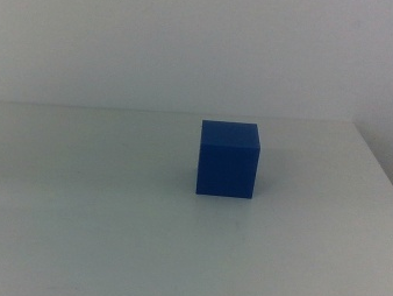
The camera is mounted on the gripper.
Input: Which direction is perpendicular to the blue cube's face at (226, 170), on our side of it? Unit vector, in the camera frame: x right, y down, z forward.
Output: [-0.07, 0.61, -0.79]
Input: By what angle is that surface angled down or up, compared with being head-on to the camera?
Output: 40 degrees down
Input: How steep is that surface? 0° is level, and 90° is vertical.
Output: 78 degrees
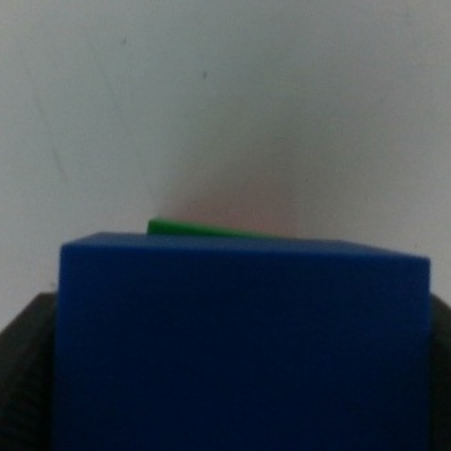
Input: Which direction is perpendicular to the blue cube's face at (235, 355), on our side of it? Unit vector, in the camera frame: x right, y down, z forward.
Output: [0.09, -0.01, -1.00]
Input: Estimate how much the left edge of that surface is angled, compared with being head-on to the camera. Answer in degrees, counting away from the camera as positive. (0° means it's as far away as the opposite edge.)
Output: -6
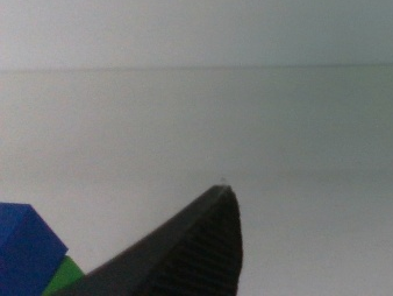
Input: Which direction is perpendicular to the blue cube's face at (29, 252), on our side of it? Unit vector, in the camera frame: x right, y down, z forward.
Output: [0.87, -0.04, -0.50]
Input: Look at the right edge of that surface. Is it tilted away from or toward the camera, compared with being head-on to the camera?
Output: away
